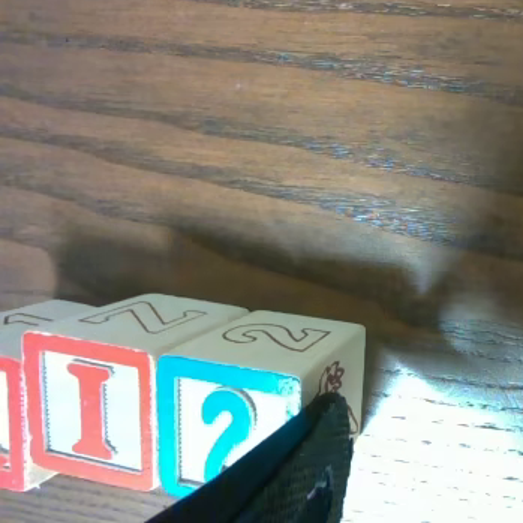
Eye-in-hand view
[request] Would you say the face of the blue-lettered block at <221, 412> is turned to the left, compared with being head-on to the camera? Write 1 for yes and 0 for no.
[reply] 1
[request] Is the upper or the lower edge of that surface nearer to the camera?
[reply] Upper
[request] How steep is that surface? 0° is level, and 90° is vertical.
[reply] 2 degrees
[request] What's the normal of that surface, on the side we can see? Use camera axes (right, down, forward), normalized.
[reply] x=-0.54, y=0.13, z=-0.83
